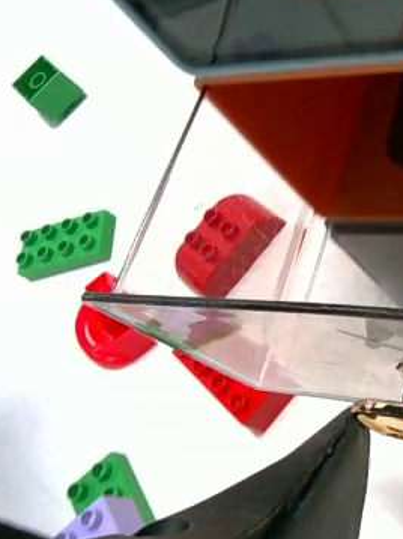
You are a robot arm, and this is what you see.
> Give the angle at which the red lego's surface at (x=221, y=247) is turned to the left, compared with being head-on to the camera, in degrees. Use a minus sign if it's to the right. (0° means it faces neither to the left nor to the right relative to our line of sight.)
-53
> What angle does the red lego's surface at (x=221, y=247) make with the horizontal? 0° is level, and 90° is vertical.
88°.
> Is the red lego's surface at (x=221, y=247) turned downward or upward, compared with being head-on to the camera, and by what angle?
4° up.
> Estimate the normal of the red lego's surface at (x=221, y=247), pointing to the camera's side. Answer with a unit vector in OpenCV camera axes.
[0.77, -0.03, -0.63]
